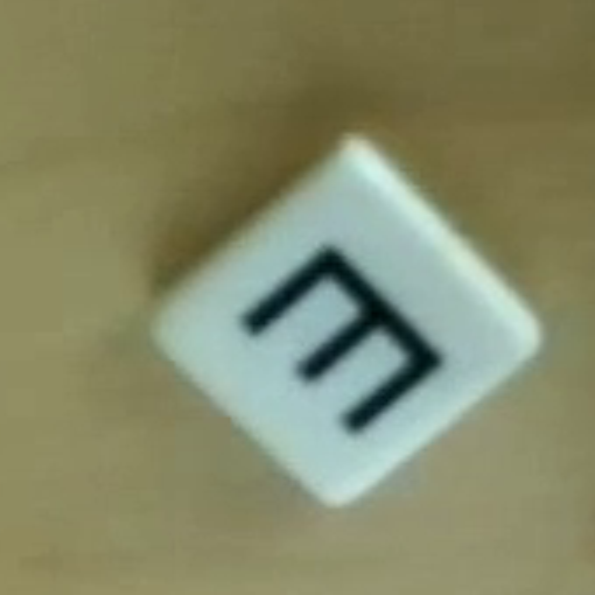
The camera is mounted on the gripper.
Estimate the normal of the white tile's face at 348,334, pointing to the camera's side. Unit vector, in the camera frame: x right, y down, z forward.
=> (-0.05, 0.40, -0.92)
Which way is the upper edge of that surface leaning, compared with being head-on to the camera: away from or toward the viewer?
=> toward
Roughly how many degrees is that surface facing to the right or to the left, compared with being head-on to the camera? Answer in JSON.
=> {"direction": "left", "degrees": 2}
